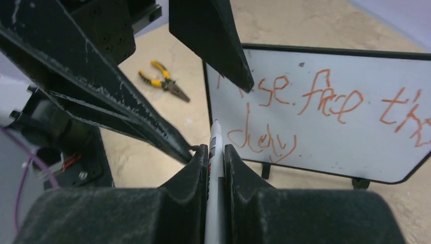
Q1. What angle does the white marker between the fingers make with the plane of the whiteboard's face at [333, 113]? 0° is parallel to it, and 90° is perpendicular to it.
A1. 63°

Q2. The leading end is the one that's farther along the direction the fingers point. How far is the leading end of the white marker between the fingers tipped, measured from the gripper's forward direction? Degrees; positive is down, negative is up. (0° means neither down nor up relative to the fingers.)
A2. 24

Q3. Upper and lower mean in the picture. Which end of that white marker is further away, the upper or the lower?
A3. upper

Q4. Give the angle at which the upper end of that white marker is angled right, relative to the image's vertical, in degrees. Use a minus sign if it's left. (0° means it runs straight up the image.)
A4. 0

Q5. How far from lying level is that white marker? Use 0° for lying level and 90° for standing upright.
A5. 38°

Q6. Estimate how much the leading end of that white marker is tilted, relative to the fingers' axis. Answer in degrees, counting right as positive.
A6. 0

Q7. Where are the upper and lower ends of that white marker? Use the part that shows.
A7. [216, 120] and [215, 243]

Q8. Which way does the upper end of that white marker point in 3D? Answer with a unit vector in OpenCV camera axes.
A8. [0.01, -0.37, 0.93]

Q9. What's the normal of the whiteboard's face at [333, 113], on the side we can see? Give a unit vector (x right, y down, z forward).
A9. [-0.25, 0.69, -0.68]

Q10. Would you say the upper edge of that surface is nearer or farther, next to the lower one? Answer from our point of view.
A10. nearer

